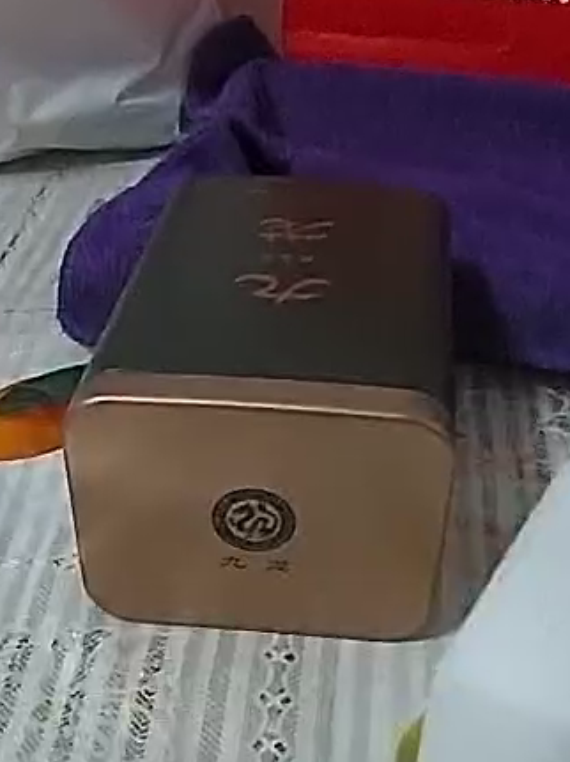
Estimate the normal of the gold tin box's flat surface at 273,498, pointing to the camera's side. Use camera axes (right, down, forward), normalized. x=-0.09, y=0.51, z=-0.85
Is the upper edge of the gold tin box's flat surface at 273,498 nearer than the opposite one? Yes
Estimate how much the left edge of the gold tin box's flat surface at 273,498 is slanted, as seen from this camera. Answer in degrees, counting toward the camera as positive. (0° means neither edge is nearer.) -7
